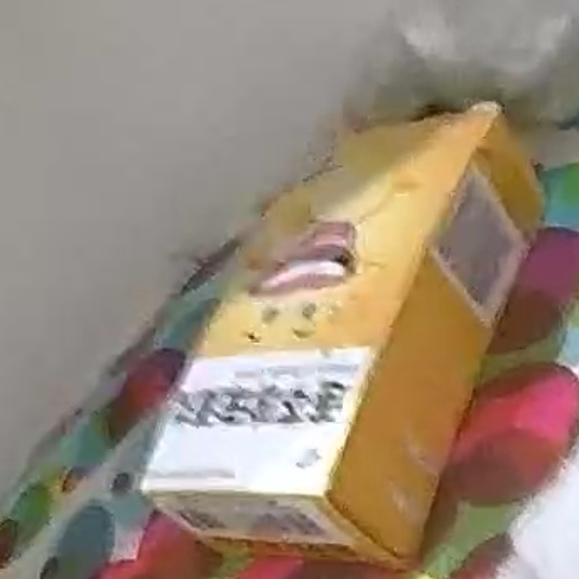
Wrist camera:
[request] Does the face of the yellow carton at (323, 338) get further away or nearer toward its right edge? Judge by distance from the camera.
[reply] Nearer
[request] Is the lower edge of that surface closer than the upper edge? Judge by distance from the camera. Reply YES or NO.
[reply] YES
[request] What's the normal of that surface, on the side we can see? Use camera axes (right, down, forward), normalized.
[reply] (-0.55, -0.60, -0.58)
